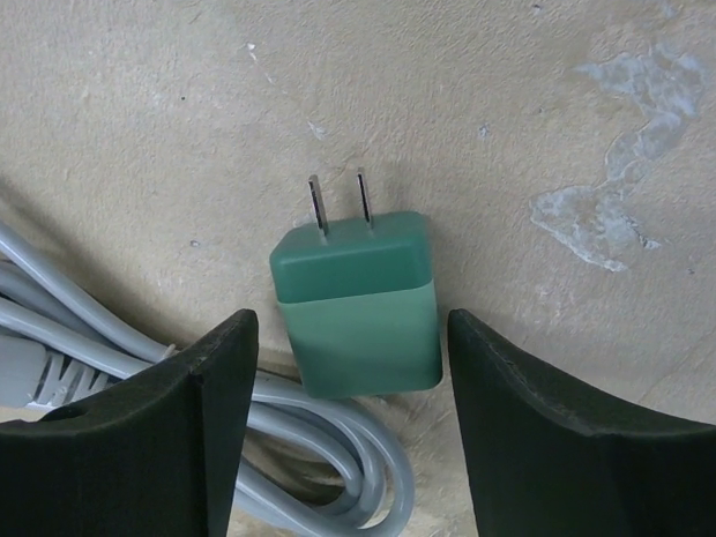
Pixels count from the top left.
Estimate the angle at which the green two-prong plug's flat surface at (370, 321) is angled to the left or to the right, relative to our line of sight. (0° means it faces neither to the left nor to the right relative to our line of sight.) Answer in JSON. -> {"direction": "left", "degrees": 2}
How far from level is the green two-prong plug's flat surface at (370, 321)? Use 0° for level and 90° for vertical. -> 5 degrees
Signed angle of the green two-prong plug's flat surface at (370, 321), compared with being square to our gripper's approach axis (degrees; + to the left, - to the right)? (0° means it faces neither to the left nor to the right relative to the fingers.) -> 4
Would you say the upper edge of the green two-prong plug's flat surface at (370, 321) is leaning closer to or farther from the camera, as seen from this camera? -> Closer
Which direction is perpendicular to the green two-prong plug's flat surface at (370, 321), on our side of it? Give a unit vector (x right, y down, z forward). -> [-0.06, 0.41, -0.91]
